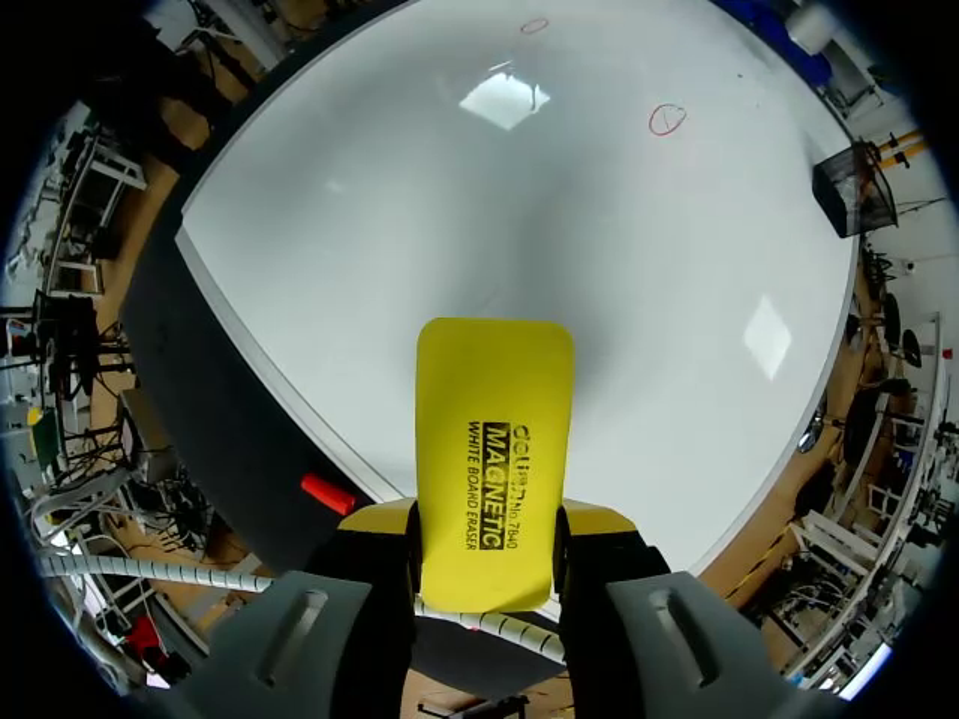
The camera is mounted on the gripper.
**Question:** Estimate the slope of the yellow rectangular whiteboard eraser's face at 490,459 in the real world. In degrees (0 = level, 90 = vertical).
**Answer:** 7°

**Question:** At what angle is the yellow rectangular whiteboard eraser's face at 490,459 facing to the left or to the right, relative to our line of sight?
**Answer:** Right by 2°

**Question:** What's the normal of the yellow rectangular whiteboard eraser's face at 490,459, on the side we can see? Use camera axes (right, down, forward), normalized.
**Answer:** [0.01, -0.06, -1.00]

